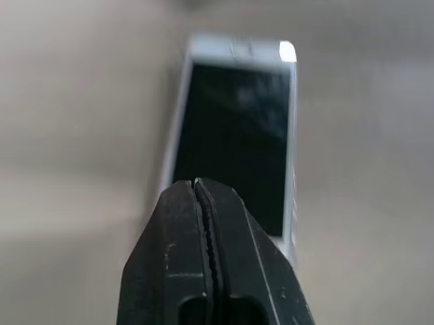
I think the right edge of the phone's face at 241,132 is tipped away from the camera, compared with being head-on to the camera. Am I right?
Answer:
yes
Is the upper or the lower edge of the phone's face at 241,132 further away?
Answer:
the upper edge
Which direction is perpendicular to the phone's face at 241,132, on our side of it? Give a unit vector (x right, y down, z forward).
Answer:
[0.11, -0.49, -0.86]
